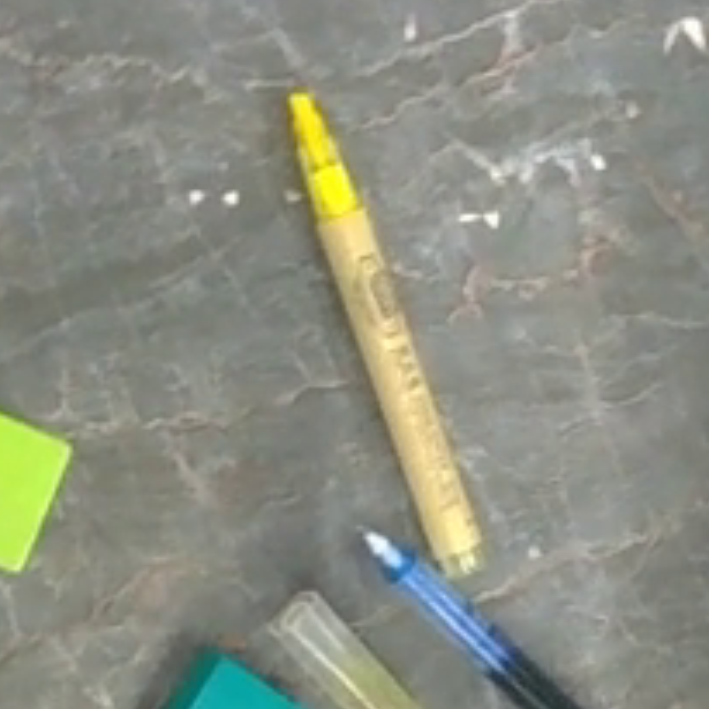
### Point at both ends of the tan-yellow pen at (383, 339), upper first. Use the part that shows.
(294, 94) and (467, 574)

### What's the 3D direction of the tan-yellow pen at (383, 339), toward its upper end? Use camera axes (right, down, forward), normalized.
[-0.34, -0.94, -0.06]

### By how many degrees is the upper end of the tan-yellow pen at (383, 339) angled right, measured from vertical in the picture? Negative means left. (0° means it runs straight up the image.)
-20

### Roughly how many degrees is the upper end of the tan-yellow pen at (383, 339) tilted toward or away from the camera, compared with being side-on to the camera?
3° toward

